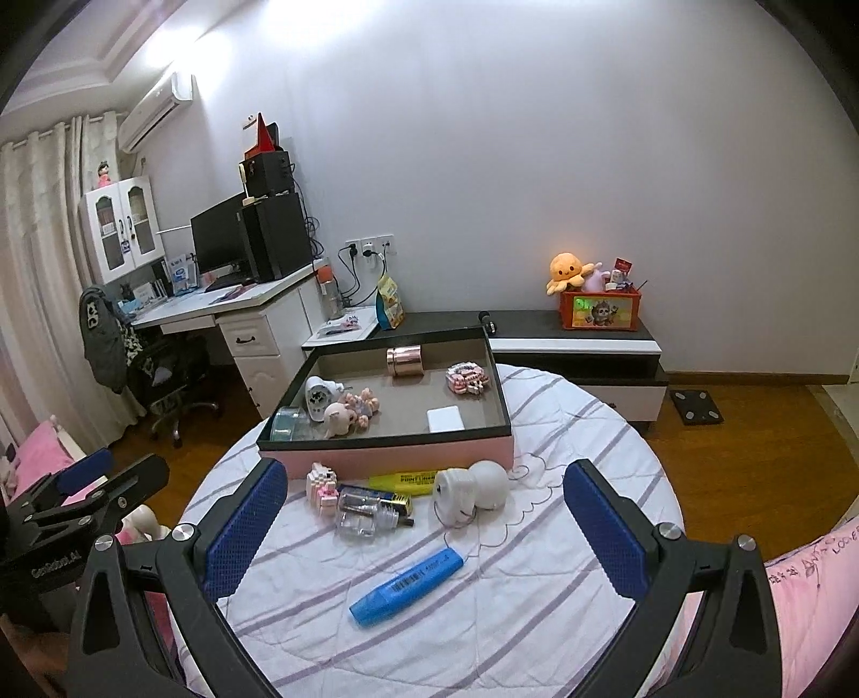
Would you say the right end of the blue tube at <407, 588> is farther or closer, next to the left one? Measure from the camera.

farther

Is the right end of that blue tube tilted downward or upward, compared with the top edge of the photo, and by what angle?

33 degrees upward

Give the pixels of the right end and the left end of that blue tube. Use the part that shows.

<457, 553> and <354, 619>

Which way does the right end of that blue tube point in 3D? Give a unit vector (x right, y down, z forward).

[0.78, -0.31, 0.54]

